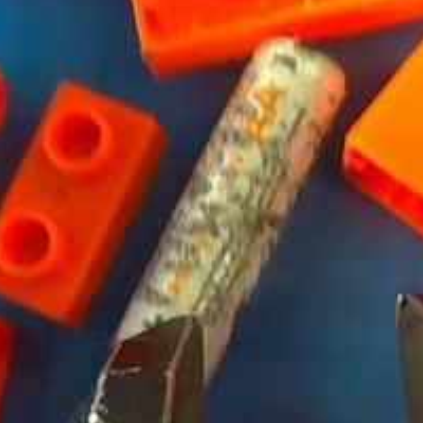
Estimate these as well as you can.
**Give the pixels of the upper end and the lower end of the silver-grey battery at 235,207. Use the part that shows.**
314,50 and 158,358

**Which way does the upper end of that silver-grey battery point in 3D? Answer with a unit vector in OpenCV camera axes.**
x=0.45, y=-0.89, z=0.03

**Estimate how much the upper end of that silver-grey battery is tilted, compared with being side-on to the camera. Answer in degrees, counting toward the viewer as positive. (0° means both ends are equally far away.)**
-3

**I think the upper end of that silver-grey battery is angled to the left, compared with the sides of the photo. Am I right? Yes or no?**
No

